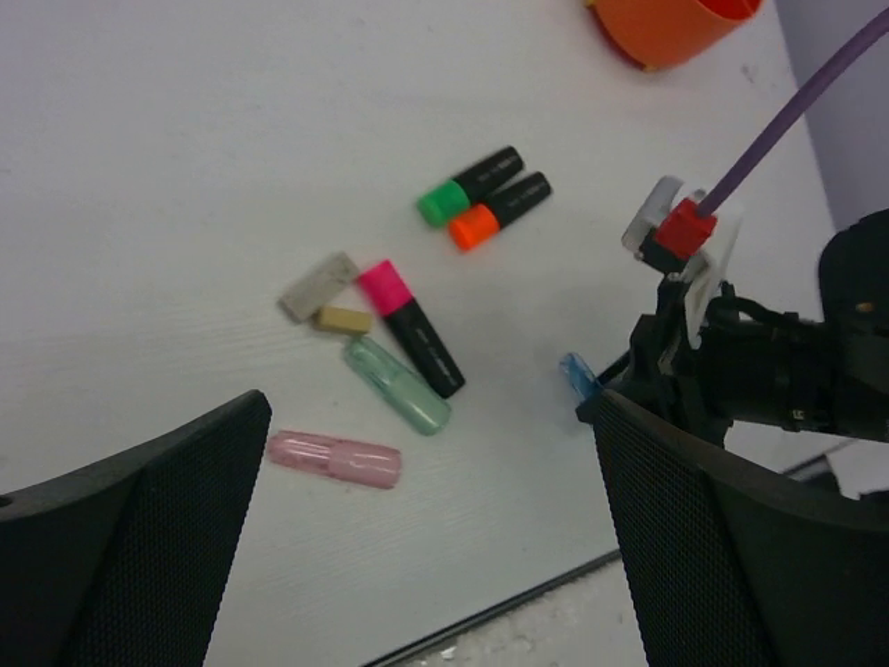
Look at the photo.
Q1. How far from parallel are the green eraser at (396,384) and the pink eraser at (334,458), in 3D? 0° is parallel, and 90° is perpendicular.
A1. 30°

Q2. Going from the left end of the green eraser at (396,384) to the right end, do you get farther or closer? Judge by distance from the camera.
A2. farther

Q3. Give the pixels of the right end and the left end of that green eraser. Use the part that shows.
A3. (441,429) and (350,340)

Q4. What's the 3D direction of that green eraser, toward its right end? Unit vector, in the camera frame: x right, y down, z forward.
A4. [0.70, 0.70, 0.14]

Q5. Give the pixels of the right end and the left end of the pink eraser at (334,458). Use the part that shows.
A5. (400,471) and (266,444)

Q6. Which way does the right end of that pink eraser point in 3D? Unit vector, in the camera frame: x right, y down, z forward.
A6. [0.90, 0.27, 0.33]

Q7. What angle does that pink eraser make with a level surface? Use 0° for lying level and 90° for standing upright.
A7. 3°

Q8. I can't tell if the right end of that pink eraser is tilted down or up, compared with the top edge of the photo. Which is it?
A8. down

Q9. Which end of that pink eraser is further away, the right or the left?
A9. right

